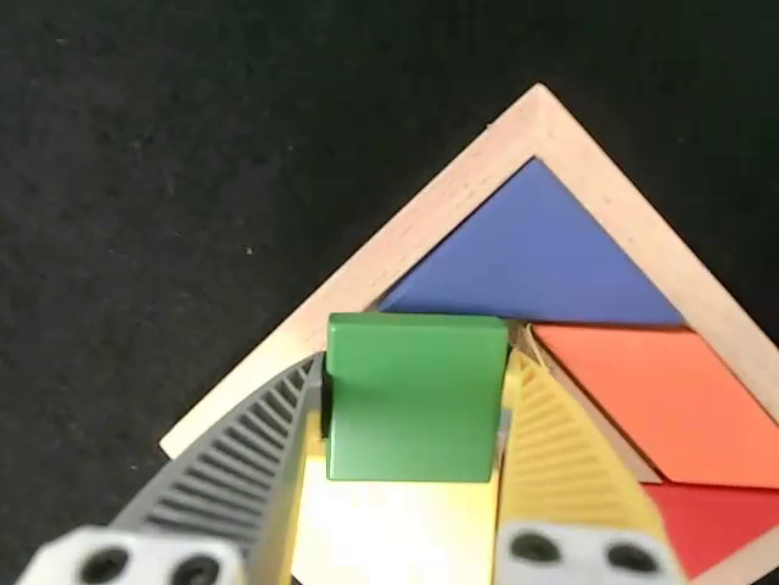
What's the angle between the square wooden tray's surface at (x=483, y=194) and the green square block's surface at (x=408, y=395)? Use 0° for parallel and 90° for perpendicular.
9 degrees.
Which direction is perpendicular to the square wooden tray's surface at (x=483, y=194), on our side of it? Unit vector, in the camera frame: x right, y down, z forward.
[-0.08, 0.20, -0.98]
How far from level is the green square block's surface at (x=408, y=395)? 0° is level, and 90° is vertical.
8 degrees.
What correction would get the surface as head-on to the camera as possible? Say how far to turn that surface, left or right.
Turn it 5 degrees left.
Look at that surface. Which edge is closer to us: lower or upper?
Upper.
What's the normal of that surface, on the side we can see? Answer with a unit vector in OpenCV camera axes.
[0.05, 0.28, -0.96]
